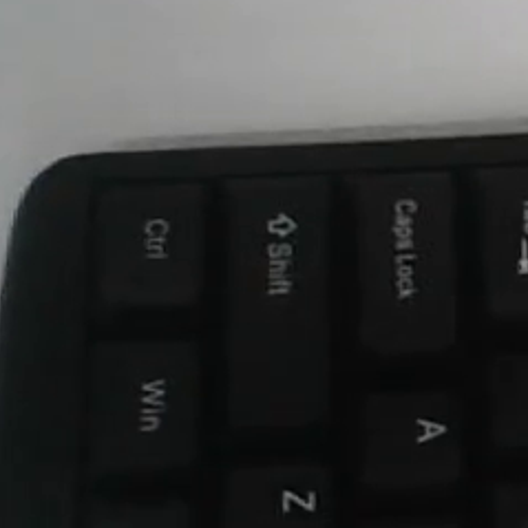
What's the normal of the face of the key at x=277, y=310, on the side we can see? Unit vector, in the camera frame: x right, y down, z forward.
x=-0.29, y=-0.27, z=-0.92
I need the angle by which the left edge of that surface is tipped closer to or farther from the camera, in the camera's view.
Farther by 17°
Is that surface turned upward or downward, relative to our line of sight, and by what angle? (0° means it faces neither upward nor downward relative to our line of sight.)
Up by 14°
